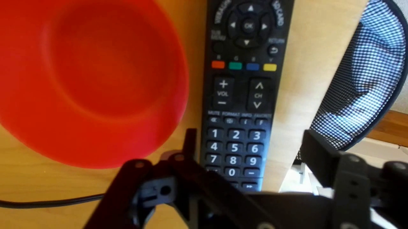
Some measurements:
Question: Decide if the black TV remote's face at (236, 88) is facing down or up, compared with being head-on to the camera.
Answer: down

